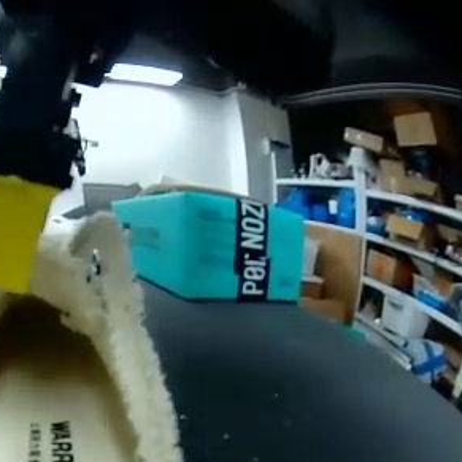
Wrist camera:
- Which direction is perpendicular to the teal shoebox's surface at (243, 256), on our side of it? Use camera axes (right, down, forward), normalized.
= x=0.57, y=0.07, z=-0.82
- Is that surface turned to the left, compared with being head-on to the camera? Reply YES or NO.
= NO
